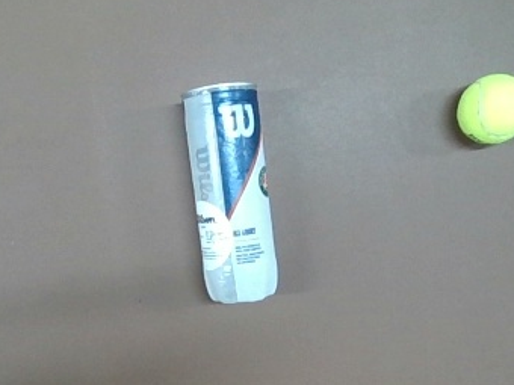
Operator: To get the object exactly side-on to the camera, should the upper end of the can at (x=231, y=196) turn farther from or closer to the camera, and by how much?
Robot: Turn it 1 degree farther from the camera.
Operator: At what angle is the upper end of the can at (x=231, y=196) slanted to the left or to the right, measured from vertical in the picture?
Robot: 6 degrees to the left.
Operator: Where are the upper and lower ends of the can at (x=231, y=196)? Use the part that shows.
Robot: (x=220, y=84) and (x=242, y=302)
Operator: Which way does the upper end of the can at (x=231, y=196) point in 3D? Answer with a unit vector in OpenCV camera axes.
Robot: [-0.10, -1.00, -0.02]
